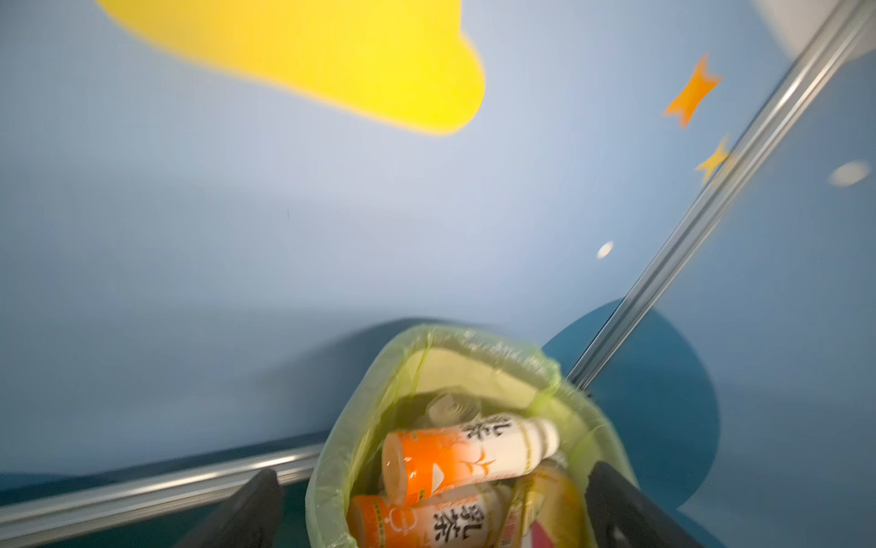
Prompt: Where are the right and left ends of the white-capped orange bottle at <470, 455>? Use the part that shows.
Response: <558, 433> and <383, 476>

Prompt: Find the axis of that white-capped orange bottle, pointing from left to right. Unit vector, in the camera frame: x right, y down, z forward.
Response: x=0.94, y=-0.03, z=0.35

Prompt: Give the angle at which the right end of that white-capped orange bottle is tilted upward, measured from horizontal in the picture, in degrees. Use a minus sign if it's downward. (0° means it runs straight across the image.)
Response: 14

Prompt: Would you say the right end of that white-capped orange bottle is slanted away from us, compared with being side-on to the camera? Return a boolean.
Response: True

